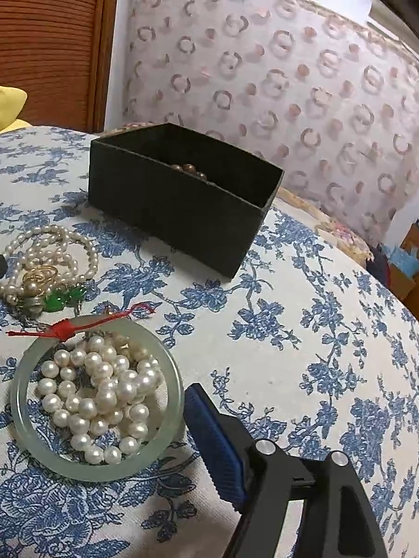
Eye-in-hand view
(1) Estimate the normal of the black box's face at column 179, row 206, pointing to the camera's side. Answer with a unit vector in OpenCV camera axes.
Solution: (-0.38, 0.53, -0.76)
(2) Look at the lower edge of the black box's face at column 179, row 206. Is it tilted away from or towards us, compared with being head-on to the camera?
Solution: away
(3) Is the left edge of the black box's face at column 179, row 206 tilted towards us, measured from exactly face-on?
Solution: no
